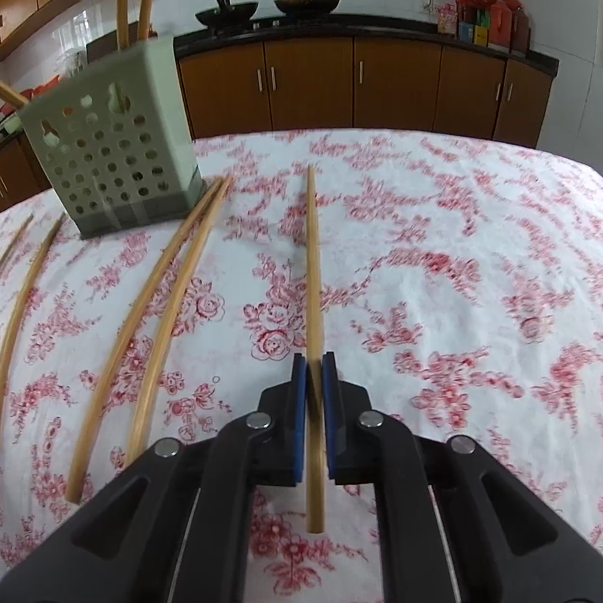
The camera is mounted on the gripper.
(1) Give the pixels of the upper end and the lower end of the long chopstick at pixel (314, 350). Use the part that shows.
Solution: (311, 165) and (317, 533)
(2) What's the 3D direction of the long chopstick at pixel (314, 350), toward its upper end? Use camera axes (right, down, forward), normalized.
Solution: x=0.01, y=-0.79, z=0.61
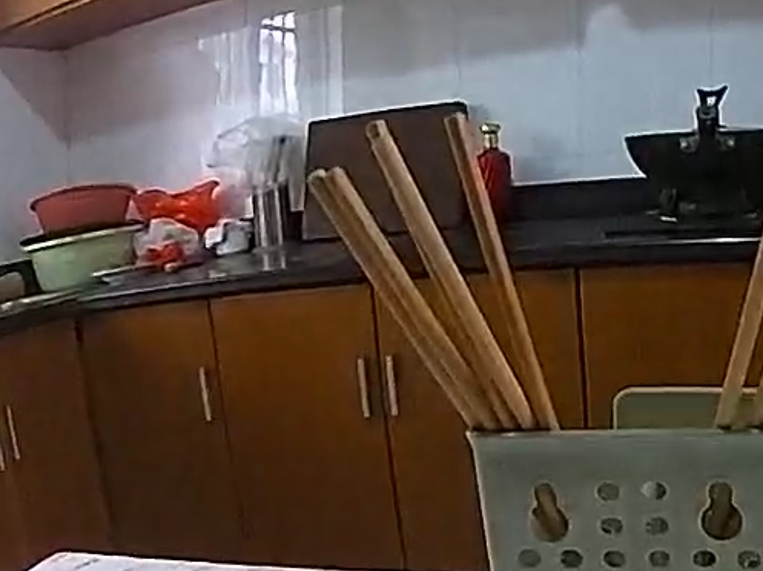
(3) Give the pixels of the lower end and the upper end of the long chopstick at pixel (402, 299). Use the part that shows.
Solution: (488, 432) and (320, 166)
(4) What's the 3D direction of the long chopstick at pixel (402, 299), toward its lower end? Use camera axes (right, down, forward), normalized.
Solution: x=0.53, y=0.80, z=0.28
